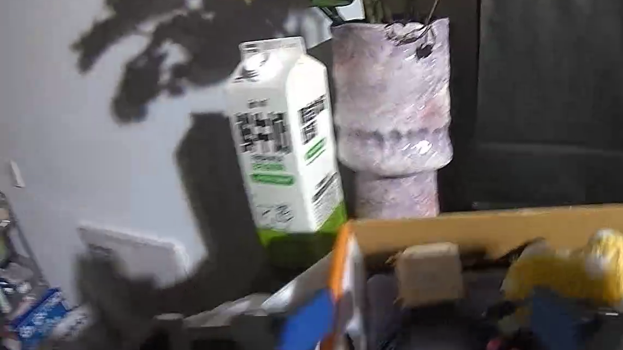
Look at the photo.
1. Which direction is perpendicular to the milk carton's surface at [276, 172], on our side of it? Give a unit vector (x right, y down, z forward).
x=-0.42, y=0.44, z=-0.79
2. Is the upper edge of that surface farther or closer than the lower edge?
closer
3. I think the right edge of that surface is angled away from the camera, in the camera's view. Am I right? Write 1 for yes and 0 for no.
0
